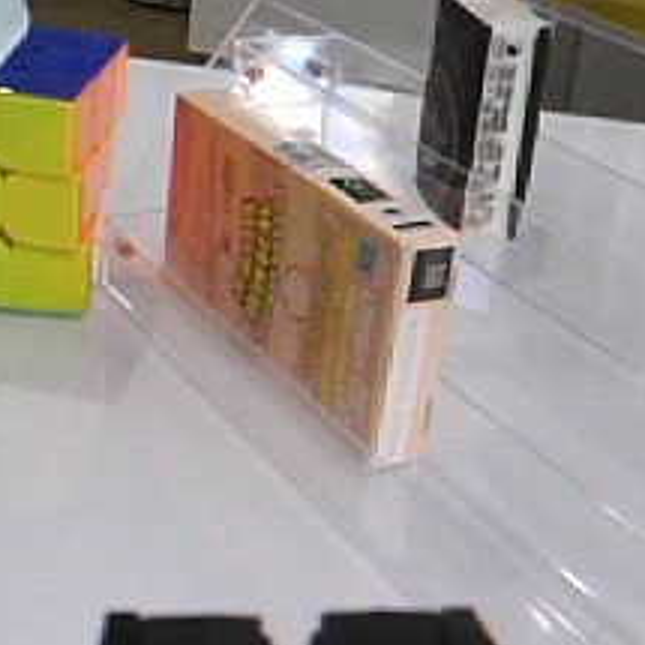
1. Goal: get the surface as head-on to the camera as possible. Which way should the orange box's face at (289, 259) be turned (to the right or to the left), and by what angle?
Turn it 59 degrees to the right.
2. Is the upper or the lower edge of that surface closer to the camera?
The upper edge.
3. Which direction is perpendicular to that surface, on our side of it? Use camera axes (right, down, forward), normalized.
[-0.84, 0.15, -0.53]
